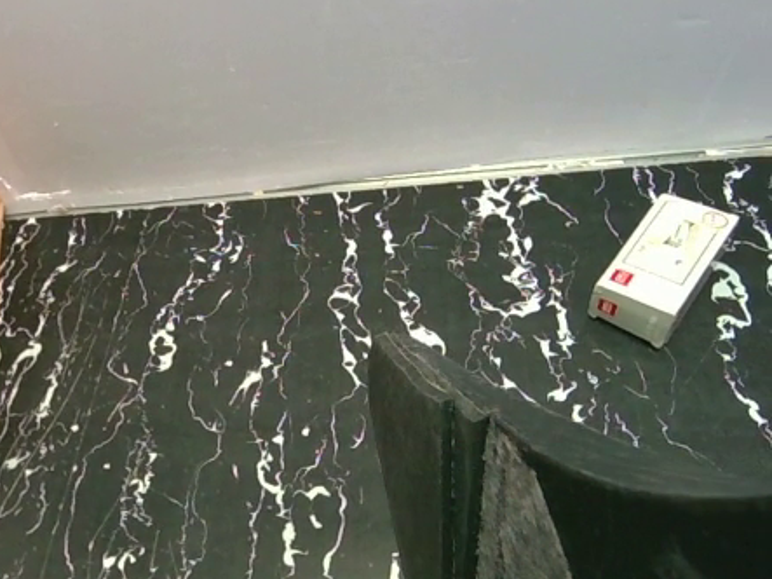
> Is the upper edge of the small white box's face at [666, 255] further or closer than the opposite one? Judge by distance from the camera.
Further
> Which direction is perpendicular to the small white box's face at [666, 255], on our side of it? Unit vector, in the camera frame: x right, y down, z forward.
(-0.06, -0.64, -0.77)
